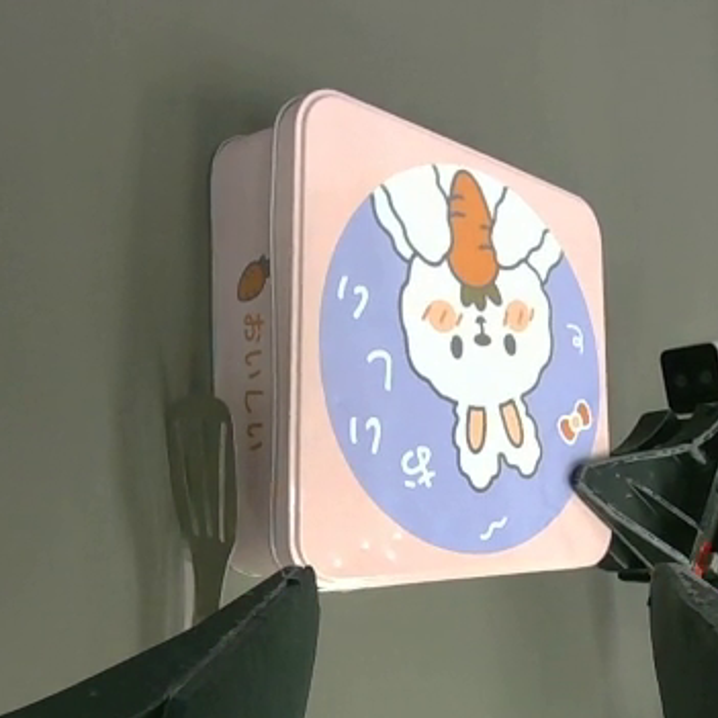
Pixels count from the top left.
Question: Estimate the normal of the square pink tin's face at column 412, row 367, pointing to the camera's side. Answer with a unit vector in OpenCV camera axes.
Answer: (0.63, -0.07, -0.77)

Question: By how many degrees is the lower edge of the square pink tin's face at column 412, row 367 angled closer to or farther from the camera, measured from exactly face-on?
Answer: 5° closer to the camera

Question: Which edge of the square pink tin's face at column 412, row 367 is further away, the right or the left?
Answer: the right edge

